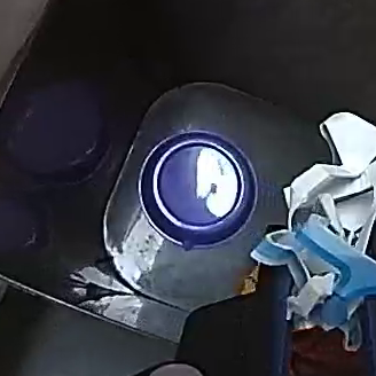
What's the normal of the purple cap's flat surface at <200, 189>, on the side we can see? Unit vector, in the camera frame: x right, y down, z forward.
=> (0.06, -0.19, -0.98)
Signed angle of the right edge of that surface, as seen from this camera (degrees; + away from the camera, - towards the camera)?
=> 4
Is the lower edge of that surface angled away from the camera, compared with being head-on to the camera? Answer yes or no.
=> no
